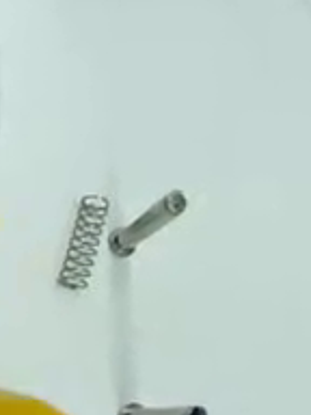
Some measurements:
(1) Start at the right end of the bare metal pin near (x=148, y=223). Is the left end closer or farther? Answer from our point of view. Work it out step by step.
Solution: Ends: left (x=111, y=250); right (x=185, y=196)
Axis, right to left (right, down, forward): (-0.51, 0.39, 0.77)
Result: Farther.
